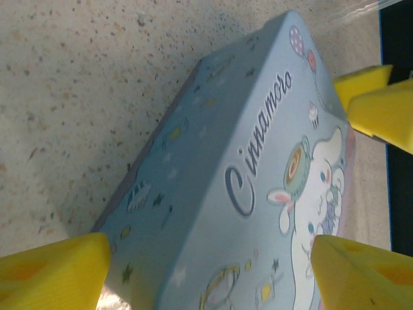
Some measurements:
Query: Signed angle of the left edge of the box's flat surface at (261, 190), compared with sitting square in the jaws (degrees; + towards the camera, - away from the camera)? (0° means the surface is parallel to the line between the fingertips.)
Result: 44
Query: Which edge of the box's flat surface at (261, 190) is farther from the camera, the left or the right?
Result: Right
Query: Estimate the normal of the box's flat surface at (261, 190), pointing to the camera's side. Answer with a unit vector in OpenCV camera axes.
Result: [0.68, -0.07, -0.73]
